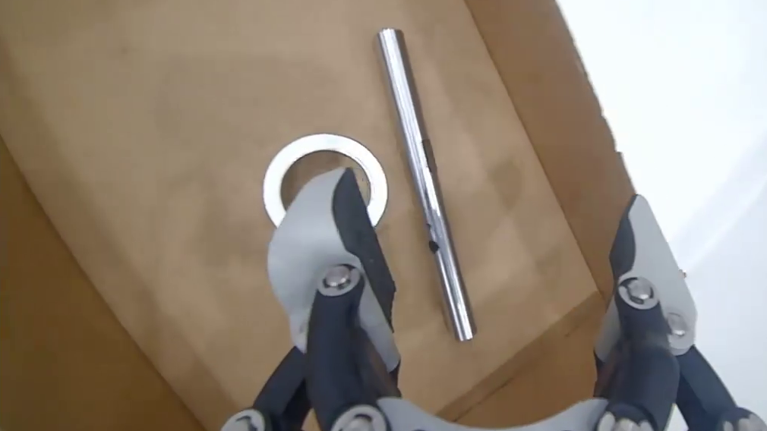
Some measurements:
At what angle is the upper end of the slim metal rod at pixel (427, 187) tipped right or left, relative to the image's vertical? Left by 14°.
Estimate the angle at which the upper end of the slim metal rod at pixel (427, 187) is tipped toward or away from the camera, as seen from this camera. Toward by 3°.
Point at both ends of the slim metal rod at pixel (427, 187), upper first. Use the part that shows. (389, 28) and (466, 340)
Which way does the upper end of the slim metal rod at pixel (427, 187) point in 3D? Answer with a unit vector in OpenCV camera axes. (-0.25, -0.97, -0.08)
